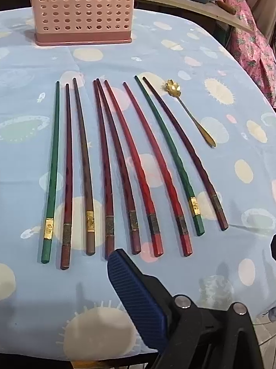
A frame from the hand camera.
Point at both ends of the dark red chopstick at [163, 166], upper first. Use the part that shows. [123, 82] and [188, 255]
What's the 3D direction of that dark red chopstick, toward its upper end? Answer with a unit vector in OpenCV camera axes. (-0.27, -0.86, 0.43)
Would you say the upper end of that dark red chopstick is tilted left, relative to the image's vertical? yes
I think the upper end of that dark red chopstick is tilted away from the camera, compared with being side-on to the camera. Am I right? yes
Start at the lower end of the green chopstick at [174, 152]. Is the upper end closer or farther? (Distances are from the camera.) farther
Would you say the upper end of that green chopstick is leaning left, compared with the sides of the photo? yes
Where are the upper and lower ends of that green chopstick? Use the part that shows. [134, 75] and [201, 235]
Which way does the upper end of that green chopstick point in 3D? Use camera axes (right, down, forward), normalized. (-0.25, -0.86, 0.44)
